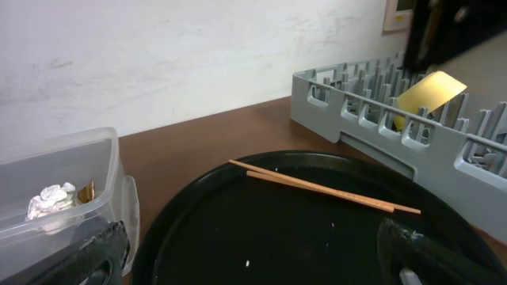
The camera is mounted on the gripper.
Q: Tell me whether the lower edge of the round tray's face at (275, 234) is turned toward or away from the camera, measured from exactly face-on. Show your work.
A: Normal (right, down, forward): x=-0.05, y=-0.86, z=-0.50
Result: toward the camera
